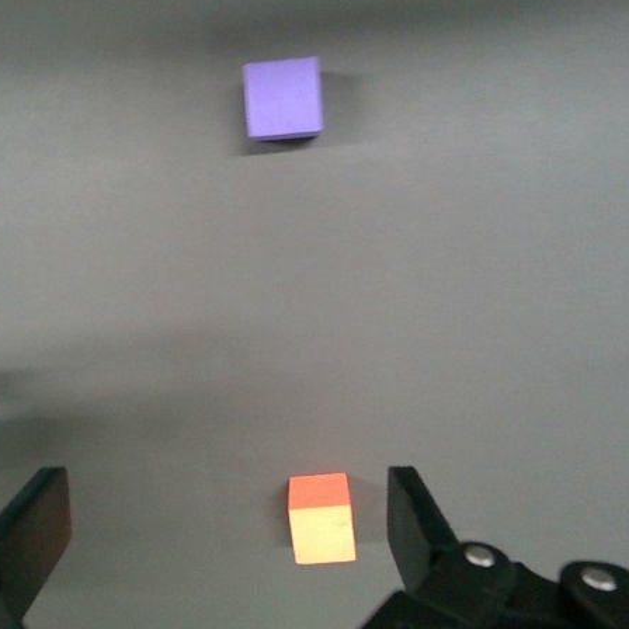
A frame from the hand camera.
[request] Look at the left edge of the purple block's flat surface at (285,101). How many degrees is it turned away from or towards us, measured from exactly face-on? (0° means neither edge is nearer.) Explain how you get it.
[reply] Normal (right, down, forward): [0.08, 0.31, -0.95]
Result: Towards us by 2 degrees
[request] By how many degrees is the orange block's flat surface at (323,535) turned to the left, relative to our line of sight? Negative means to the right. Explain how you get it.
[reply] Normal (right, down, forward): [0.05, 0.21, -0.98]
Result: -3
